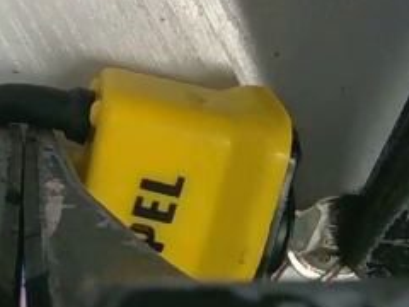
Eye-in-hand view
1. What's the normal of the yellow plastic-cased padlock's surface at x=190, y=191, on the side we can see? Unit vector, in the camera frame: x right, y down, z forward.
[0.16, 0.34, -0.93]
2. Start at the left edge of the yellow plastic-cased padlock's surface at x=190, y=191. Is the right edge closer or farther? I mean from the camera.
farther
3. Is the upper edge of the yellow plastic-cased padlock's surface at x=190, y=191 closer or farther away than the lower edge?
closer
